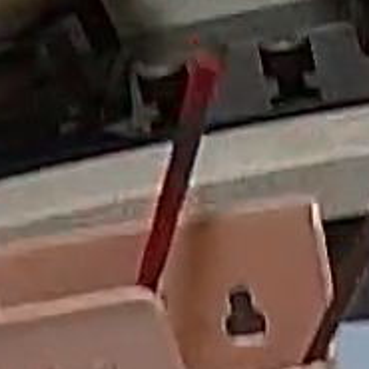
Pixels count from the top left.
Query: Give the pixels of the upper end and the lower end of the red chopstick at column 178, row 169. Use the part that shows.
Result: column 210, row 50 and column 146, row 289
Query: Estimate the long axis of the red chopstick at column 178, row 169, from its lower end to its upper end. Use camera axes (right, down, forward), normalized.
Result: [0.24, -0.91, -0.35]
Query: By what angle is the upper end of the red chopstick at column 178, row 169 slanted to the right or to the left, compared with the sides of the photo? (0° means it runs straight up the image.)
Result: To the right by 15°
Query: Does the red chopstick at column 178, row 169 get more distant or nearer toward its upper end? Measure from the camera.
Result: Nearer
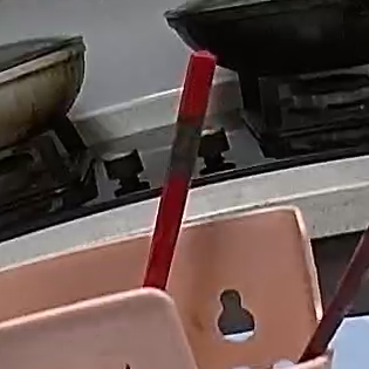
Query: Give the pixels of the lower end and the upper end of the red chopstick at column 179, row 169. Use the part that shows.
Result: column 153, row 288 and column 204, row 51
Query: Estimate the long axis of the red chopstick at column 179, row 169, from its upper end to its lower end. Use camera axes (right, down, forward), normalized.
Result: [-0.22, 0.93, 0.31]
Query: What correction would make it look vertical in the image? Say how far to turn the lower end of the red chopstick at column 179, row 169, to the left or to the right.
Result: Turn it to the right by 12°
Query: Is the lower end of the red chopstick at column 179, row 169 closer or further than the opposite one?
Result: Further
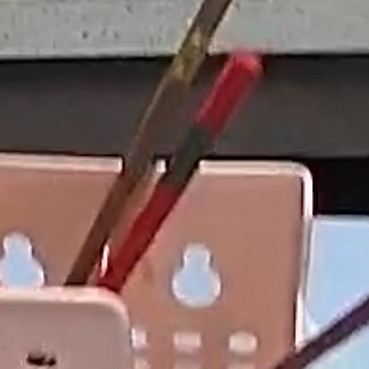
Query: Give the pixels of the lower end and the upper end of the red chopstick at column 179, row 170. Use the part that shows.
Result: column 107, row 289 and column 251, row 51
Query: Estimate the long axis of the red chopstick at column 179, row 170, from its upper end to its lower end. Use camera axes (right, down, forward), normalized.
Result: [-0.43, 0.70, 0.57]
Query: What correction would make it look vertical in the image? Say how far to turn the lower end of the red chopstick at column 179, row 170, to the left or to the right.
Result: Turn it to the right by 31°
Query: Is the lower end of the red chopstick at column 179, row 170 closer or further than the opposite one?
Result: Further
